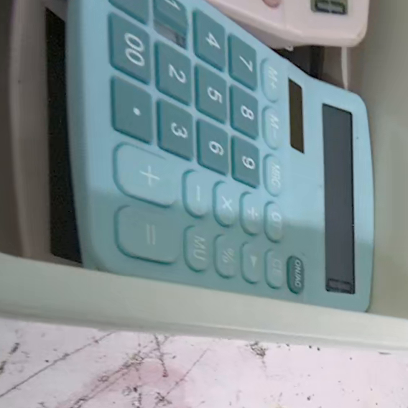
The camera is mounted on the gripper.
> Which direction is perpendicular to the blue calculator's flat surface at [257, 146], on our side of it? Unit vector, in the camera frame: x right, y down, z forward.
x=0.43, y=-0.28, z=-0.86
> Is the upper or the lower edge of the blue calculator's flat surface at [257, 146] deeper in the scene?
Upper.
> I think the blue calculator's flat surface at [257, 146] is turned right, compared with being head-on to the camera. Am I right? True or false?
True.
